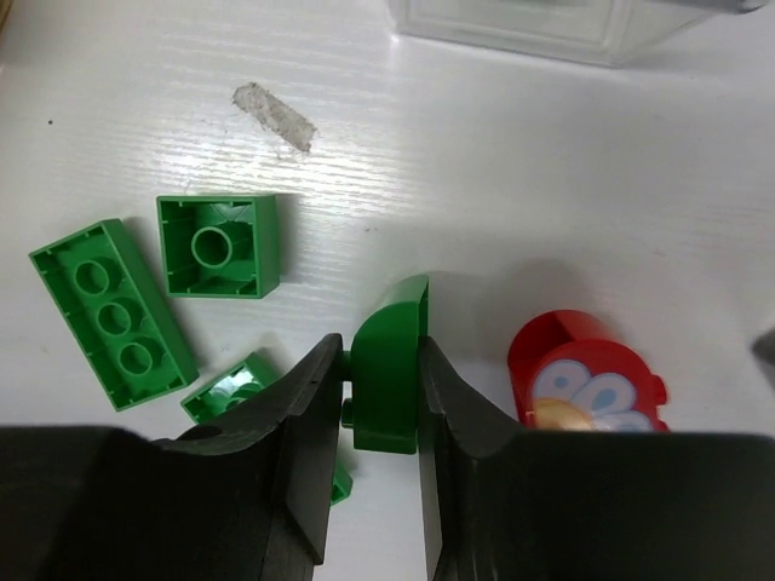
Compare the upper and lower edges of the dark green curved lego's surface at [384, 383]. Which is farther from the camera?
lower

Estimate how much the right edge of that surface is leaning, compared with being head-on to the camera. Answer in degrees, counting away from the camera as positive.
-6

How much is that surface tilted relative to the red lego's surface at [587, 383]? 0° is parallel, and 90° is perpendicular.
2 degrees

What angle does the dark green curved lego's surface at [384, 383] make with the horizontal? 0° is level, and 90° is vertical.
3 degrees

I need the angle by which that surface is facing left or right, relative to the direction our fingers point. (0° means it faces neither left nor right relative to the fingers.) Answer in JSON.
{"direction": "left", "degrees": 5}

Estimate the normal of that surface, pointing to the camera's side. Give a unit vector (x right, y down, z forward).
[-0.10, 0.19, -0.98]

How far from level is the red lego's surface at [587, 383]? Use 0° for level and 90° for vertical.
1 degree

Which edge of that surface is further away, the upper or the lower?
lower

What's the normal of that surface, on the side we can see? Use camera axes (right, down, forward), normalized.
[-0.09, 0.22, -0.97]

